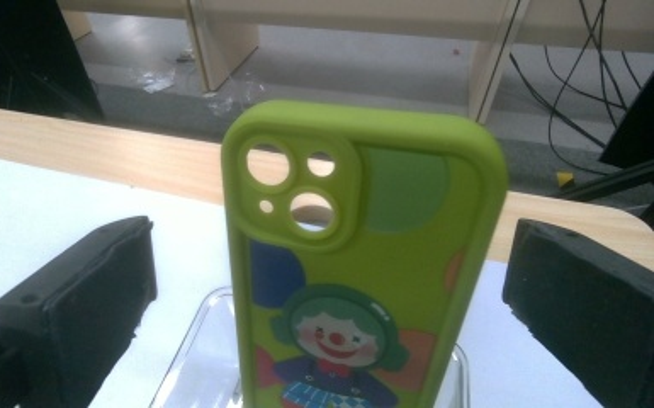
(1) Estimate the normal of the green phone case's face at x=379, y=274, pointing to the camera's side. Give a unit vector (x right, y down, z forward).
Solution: (-0.17, 0.48, -0.86)
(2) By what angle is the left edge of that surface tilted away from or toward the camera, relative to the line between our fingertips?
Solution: away by 15 degrees
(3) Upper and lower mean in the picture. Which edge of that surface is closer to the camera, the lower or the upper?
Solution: upper
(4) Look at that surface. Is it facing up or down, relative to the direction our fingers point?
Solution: down
